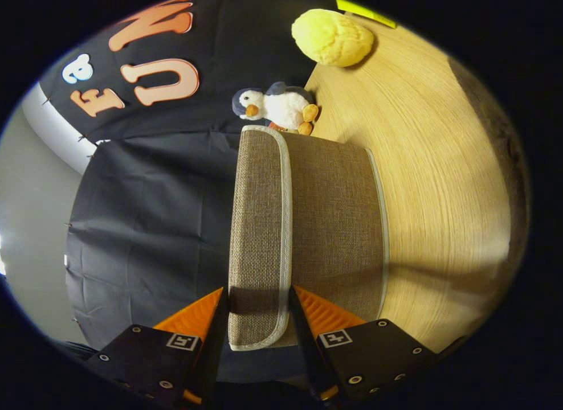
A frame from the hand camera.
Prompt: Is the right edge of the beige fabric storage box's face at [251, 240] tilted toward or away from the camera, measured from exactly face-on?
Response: away

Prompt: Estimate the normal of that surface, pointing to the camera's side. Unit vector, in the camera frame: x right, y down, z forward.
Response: x=0.39, y=-0.27, z=-0.88

